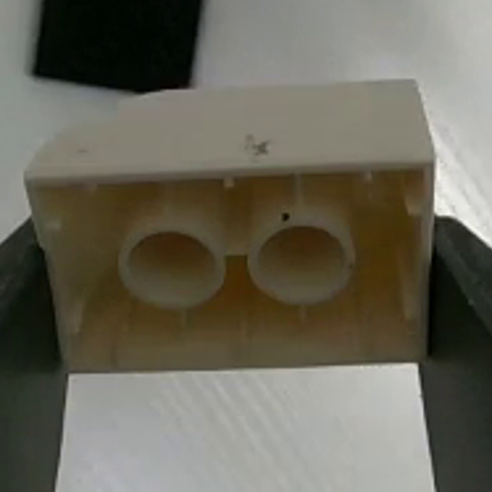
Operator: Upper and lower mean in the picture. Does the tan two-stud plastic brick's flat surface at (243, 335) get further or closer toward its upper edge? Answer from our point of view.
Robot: Closer
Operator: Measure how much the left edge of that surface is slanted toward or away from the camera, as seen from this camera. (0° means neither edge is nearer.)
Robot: Away from the camera by 1 degree
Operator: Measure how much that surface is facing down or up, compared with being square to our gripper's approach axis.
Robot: Up by 21 degrees
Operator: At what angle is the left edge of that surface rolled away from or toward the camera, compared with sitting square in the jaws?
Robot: 0 degrees
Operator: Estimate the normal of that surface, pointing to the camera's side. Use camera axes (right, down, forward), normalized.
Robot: (-0.01, 0.60, -0.80)
